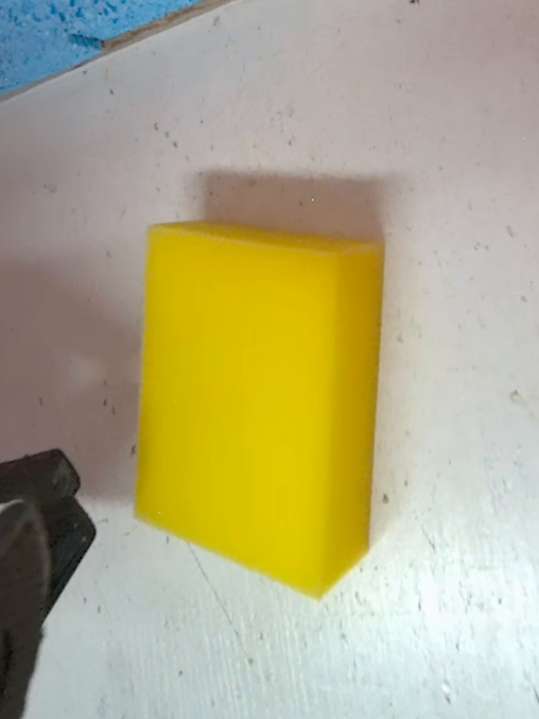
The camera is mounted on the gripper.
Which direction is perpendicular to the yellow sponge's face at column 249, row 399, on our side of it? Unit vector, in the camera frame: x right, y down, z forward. (-0.61, 0.20, -0.77)
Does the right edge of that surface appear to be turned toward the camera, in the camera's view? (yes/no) Yes.
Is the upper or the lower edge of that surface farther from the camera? Lower.
